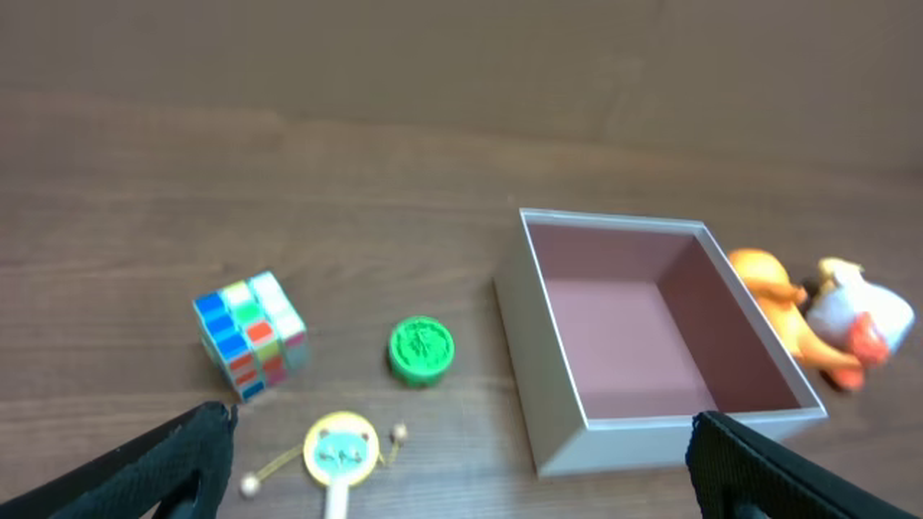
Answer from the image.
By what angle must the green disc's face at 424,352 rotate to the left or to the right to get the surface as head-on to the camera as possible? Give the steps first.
Normal (right, down, forward): x=0.21, y=-0.62, z=-0.76
Result: Turn it left by 9°

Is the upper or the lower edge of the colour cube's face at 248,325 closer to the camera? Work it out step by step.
Normal (right, down, forward): x=0.19, y=-0.67, z=-0.72
Result: Lower

